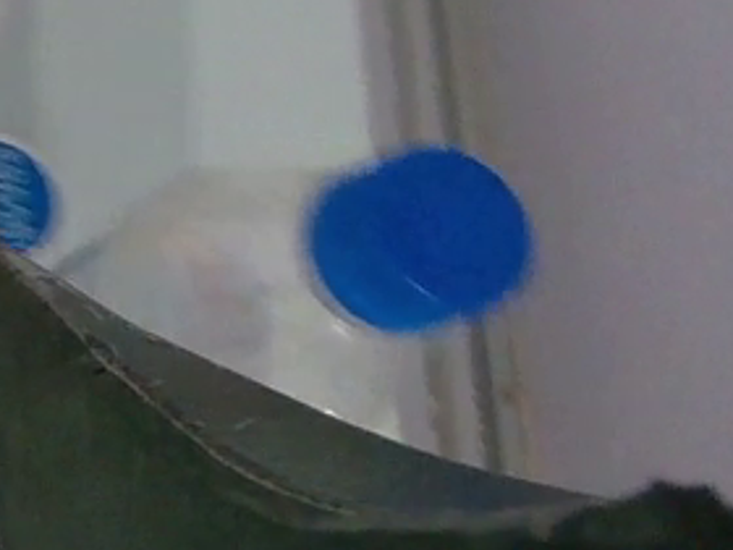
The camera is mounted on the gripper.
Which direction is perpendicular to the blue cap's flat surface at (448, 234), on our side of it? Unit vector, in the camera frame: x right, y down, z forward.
[0.46, -0.21, -0.86]
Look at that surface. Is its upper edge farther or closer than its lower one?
farther
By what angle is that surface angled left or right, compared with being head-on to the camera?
right by 31 degrees
